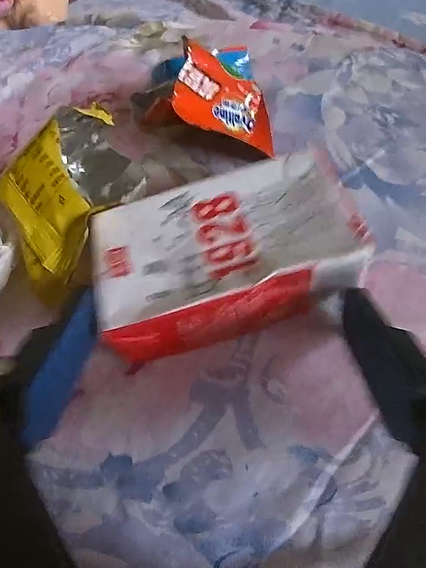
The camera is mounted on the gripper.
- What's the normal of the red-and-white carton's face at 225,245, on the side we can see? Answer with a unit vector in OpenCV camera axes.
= [-0.18, -0.45, -0.88]
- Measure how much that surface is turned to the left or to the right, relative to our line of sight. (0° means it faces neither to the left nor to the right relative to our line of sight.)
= To the left by 10°
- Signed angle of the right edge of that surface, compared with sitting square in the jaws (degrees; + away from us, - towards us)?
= -10
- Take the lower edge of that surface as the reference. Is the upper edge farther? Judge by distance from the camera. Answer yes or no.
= Yes
